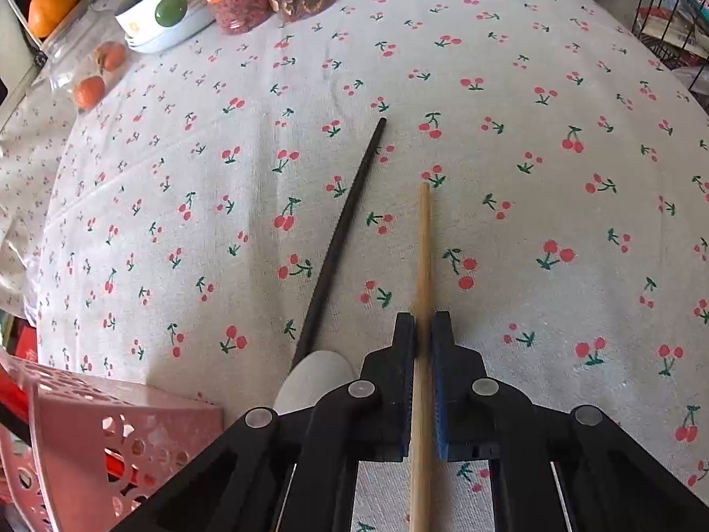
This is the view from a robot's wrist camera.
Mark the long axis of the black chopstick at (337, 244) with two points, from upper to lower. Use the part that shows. (384, 117) and (298, 373)
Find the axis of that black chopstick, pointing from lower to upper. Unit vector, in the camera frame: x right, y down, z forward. (0.29, -0.93, 0.22)
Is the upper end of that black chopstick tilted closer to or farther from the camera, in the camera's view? Farther.
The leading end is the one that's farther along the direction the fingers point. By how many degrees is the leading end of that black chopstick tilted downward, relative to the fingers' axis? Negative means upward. -54
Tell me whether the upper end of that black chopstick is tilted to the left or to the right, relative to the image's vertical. Right.
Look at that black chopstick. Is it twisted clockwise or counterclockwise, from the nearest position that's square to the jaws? CW.
